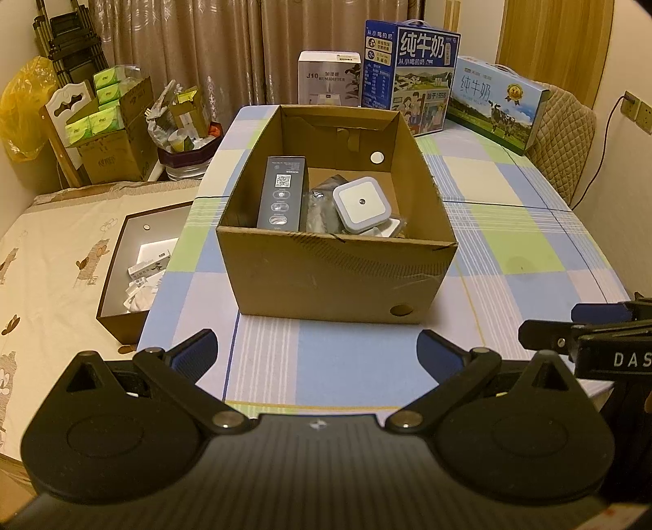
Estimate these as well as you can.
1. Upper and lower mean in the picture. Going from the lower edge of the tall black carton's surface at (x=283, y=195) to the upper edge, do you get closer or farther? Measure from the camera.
farther
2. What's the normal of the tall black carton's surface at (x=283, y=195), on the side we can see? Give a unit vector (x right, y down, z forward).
[0.04, -0.32, -0.95]
